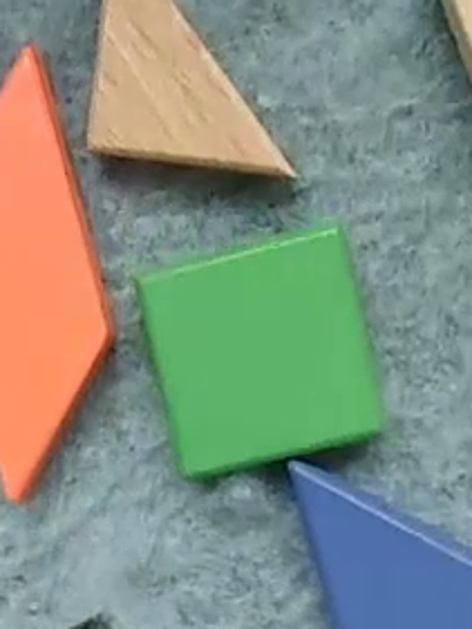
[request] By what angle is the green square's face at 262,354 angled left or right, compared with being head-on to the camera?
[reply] Left by 2°
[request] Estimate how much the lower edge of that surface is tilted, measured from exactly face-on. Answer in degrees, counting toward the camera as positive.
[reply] -2
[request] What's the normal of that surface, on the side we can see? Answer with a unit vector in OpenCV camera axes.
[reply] x=-0.06, y=0.00, z=-1.00
